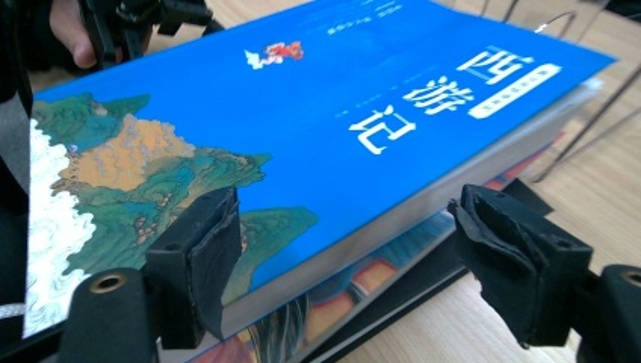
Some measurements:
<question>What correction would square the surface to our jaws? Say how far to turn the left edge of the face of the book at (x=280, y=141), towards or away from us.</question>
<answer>Turn it towards us by 3°.</answer>
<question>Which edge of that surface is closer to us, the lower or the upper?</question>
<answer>Lower.</answer>
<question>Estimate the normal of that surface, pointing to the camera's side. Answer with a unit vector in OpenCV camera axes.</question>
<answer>[-0.05, -0.63, -0.78]</answer>
